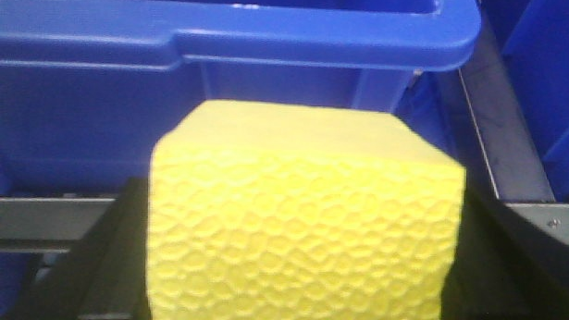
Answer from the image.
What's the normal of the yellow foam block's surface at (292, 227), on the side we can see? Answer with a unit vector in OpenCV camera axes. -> (0.08, 0.26, -0.96)
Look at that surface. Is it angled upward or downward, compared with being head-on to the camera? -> Downward
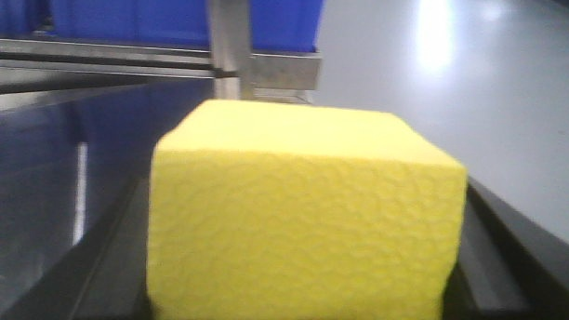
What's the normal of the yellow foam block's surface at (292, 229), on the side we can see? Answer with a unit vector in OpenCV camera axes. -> (0.06, 0.40, -0.91)
